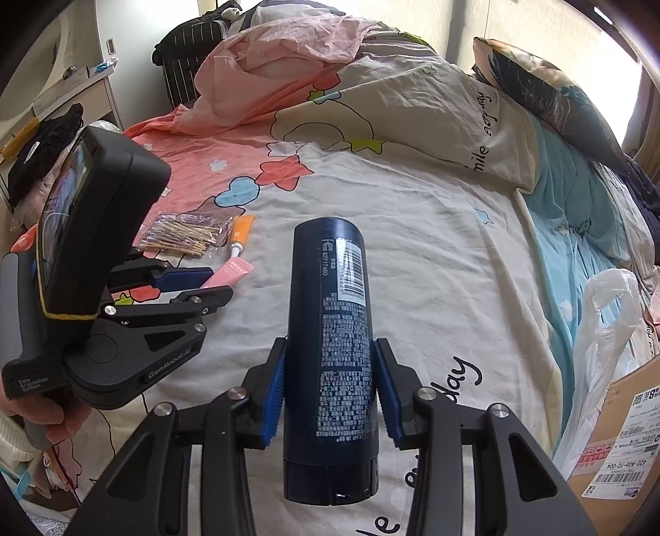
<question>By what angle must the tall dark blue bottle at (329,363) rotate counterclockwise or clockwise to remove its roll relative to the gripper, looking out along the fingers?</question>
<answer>Turn it 2° CCW</answer>
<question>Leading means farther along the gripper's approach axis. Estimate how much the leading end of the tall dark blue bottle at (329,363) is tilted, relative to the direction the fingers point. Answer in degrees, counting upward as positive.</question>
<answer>47</answer>
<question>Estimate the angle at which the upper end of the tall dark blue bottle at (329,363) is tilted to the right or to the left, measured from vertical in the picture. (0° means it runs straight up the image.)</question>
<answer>1° right</answer>
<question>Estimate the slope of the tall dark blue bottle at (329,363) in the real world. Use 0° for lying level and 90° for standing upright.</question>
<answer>4°</answer>
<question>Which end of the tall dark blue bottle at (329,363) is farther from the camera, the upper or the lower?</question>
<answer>Upper</answer>
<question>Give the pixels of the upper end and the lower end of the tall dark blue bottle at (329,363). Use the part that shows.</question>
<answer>(332,217) and (325,505)</answer>
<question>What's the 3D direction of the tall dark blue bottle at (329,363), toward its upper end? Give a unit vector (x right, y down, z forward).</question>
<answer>[0.02, -0.85, 0.52]</answer>
